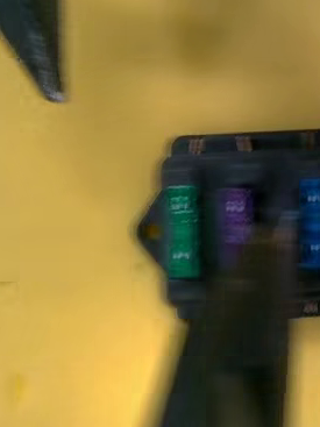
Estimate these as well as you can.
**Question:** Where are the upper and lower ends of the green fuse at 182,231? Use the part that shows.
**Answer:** 181,185 and 184,278

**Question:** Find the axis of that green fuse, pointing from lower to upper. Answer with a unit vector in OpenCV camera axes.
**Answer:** x=-0.04, y=-1.00, z=0.02

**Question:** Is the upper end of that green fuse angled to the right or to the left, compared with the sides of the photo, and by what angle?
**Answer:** To the left by 2°.

